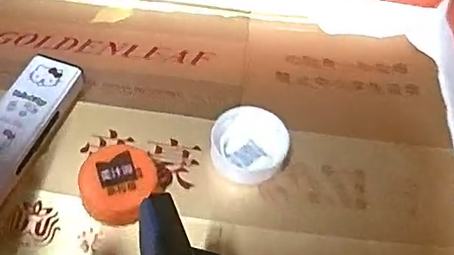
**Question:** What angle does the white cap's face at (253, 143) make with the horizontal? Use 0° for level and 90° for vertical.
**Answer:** 10 degrees

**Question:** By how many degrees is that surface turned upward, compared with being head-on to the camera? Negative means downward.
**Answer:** 31

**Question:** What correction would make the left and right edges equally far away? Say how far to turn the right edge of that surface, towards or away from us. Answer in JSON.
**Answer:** {"turn": "towards", "degrees": 5}

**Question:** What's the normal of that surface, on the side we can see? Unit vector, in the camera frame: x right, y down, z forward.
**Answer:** (0.03, -0.53, -0.85)

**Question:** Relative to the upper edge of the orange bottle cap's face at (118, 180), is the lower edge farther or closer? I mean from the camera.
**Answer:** Closer

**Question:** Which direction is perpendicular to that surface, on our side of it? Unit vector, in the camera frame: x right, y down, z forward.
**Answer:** (0.09, -0.57, -0.82)

